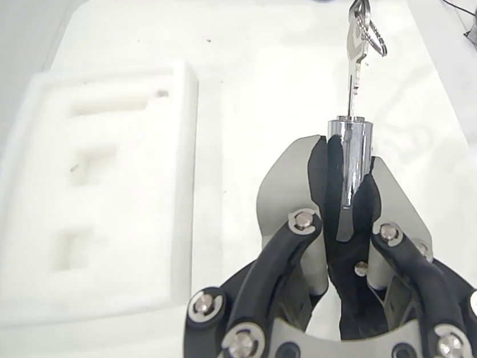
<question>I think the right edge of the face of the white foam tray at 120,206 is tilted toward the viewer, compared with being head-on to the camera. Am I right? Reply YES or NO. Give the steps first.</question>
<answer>Normal (right, down, forward): x=-0.31, y=-0.40, z=-0.87
Result: YES</answer>
